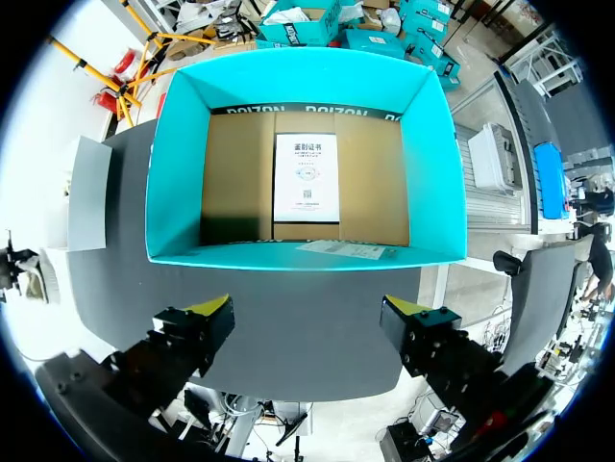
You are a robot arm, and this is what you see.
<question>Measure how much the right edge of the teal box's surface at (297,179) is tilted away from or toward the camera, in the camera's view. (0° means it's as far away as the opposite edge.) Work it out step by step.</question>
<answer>Normal (right, down, forward): [0.00, 0.03, -1.00]
Result: Toward by 3°</answer>
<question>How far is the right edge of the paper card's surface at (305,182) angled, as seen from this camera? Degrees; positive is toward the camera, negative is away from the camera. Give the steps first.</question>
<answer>Normal (right, down, forward): [0.00, 0.04, -1.00]
Result: 1</answer>
